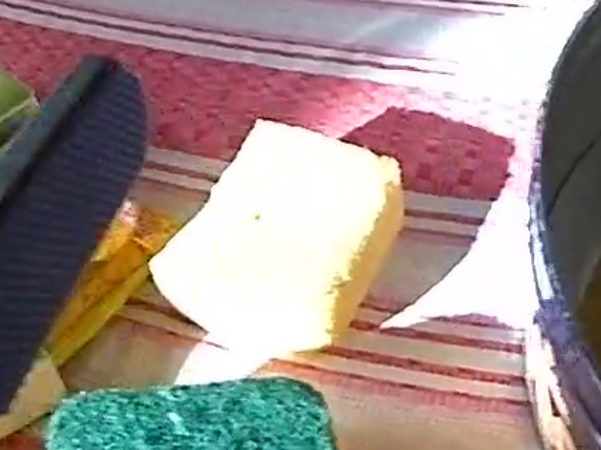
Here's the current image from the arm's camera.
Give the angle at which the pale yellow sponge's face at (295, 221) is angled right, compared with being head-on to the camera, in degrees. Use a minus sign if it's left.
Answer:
-10
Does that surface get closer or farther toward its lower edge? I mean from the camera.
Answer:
Closer
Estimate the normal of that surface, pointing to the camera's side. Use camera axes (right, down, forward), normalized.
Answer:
x=-0.13, y=-0.62, z=-0.78
